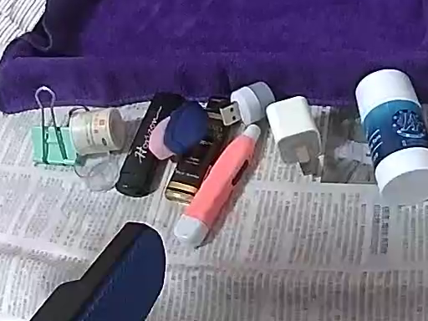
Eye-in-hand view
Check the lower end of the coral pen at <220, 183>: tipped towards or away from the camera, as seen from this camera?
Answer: towards
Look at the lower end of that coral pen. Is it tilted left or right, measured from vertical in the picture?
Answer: left
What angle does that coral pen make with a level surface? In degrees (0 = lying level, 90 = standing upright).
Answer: 1 degree
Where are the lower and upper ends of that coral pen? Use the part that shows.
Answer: <184, 242> and <256, 124>
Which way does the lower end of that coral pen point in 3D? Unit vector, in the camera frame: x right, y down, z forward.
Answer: (-0.50, 0.76, -0.41)
